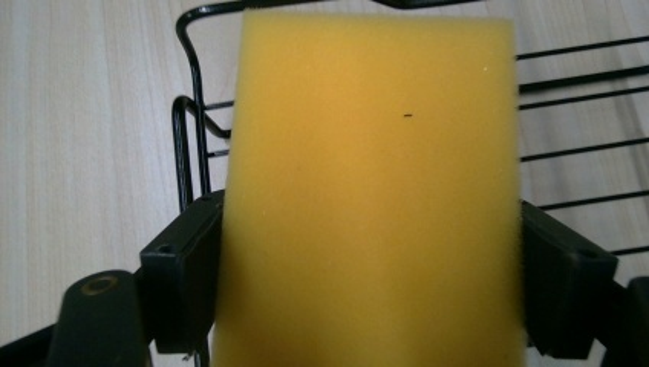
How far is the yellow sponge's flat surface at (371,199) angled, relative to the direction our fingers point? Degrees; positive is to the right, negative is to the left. -1
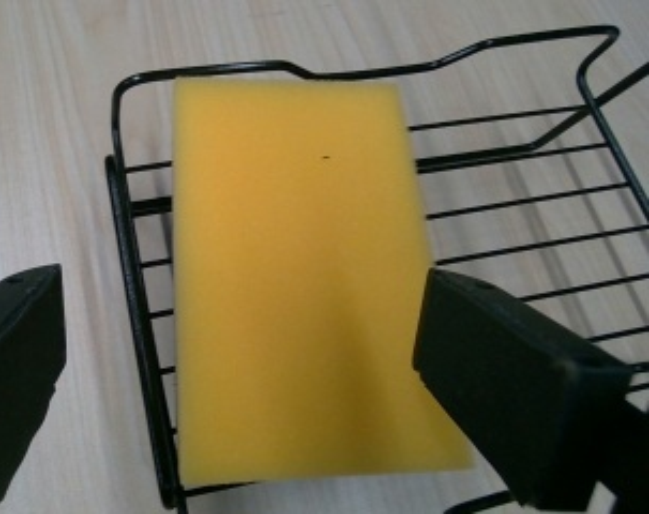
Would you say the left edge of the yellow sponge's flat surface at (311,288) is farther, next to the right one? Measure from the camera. Nope.
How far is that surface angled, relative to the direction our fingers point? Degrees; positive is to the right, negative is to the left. 5
